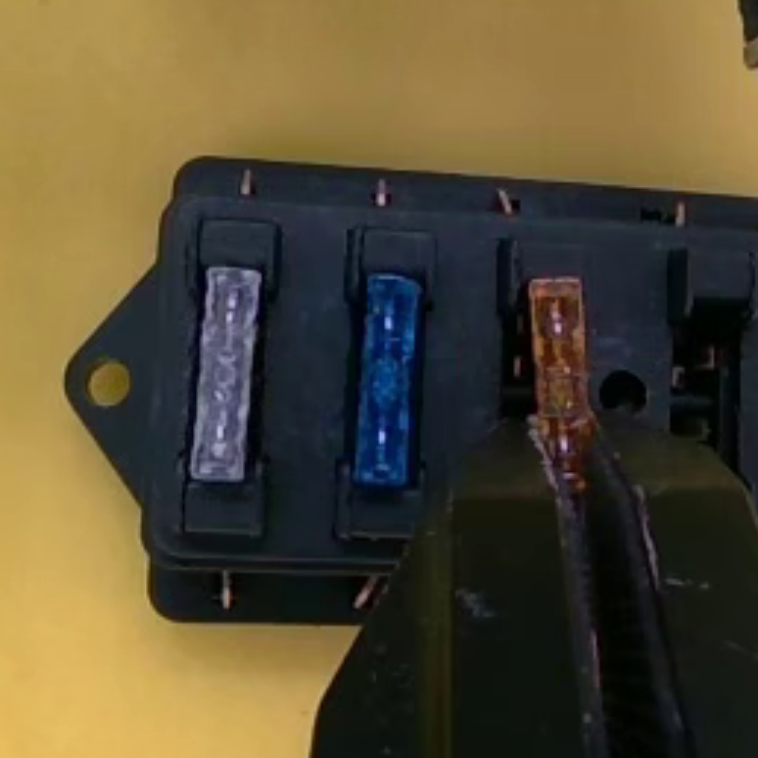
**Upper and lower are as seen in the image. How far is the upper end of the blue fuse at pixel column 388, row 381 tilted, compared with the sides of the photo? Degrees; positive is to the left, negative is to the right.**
-3

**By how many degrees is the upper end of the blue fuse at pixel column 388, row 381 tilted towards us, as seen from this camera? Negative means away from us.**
-6

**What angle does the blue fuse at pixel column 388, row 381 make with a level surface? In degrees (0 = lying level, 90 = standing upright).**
2 degrees

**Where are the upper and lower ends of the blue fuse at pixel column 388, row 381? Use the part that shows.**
column 394, row 273 and column 381, row 489

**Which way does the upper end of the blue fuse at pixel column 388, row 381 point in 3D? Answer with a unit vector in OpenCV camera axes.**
x=0.06, y=-0.99, z=0.10

